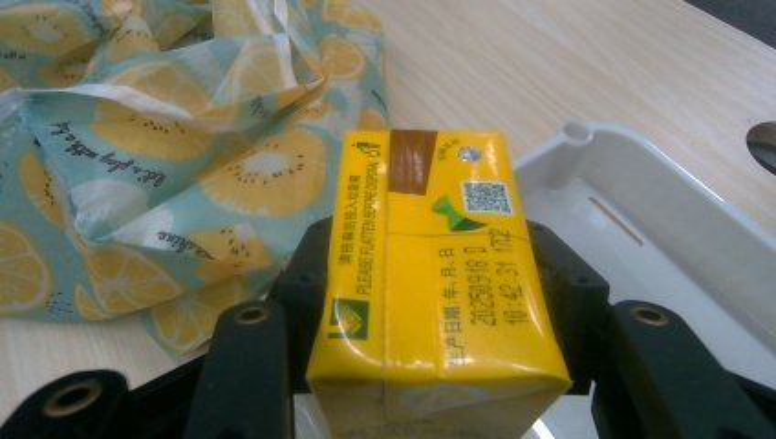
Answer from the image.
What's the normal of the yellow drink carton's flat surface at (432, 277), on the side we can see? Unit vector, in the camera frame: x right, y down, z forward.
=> x=-0.02, y=-0.57, z=-0.82
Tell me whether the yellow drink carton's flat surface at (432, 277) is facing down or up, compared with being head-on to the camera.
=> up
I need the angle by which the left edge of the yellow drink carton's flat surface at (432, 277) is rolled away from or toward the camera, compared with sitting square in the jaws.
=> away by 2°
